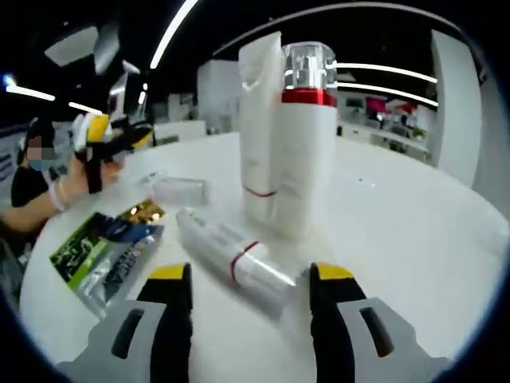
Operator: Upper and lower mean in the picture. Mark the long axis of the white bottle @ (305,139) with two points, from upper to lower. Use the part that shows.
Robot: (306,41) and (293,238)
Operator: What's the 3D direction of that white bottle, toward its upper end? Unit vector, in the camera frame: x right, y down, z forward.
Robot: x=0.01, y=-0.91, z=-0.40
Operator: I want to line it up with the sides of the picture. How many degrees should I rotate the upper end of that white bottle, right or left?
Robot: turn it left by 4°
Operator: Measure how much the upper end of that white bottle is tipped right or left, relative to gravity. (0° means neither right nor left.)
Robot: 0°
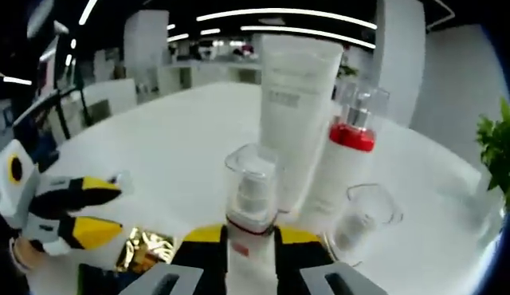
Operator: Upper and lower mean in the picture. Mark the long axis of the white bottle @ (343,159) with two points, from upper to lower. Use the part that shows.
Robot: (364,83) and (309,232)
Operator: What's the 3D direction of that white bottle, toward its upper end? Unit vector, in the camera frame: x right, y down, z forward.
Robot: x=0.13, y=-0.90, z=-0.41
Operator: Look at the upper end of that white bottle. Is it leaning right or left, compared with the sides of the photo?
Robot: right
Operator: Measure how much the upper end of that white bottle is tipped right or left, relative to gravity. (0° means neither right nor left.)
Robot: left by 1°
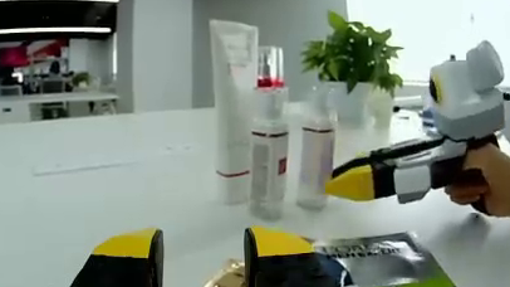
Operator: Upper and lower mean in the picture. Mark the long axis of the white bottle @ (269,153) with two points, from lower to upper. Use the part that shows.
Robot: (265,219) and (270,87)
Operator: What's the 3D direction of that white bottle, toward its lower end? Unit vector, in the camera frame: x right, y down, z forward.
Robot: x=-0.01, y=0.98, z=0.17
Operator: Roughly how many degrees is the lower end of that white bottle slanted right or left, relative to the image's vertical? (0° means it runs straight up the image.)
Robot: left by 2°
